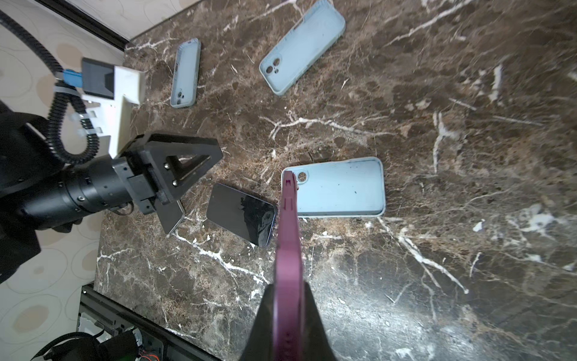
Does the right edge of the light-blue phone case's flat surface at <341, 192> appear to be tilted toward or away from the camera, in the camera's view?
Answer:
toward the camera
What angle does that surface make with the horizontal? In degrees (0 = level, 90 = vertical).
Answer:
0 deg
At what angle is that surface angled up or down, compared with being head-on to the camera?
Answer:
3 deg up
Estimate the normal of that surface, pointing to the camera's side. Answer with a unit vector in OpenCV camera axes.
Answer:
x=-0.45, y=-0.10, z=-0.89
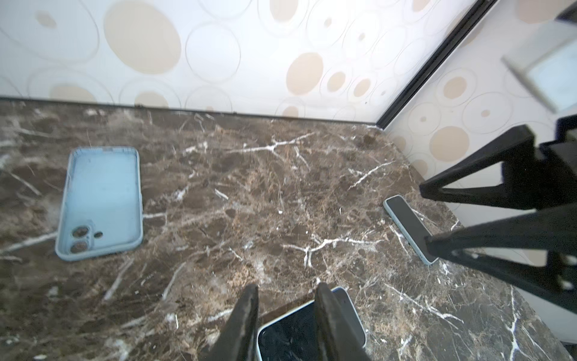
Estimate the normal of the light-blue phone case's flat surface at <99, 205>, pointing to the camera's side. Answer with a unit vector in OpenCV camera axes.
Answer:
x=0.39, y=-0.60, z=-0.70
